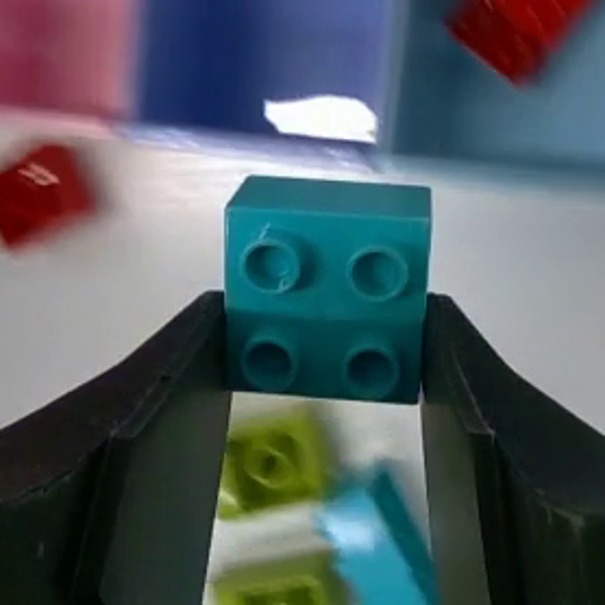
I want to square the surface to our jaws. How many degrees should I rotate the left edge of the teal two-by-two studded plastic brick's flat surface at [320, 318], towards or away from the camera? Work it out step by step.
Normal (right, down, forward): x=-0.16, y=0.32, z=-0.93
Line between the fingertips: x=1.00, y=0.01, z=-0.07
Result: Turn it towards the camera by 5°
